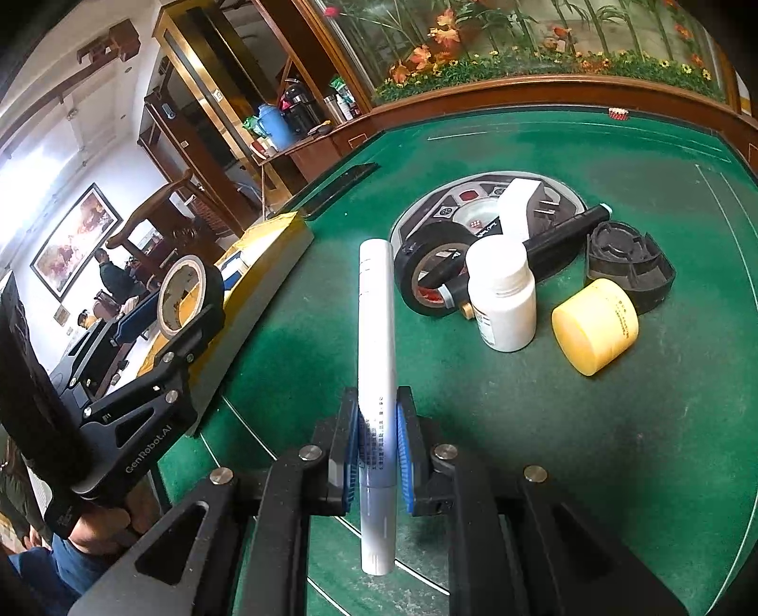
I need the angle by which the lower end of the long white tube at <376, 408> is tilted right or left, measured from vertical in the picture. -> 0°.
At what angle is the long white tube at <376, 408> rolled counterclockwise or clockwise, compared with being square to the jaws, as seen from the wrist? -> 0°.
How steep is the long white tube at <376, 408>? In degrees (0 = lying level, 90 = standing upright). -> 22°.
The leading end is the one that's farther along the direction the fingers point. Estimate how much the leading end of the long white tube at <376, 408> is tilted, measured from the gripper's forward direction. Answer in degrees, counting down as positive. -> -57
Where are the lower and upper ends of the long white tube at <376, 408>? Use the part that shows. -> <377, 575> and <376, 239>
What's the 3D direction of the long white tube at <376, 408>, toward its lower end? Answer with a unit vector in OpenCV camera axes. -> x=0.00, y=0.94, z=-0.34
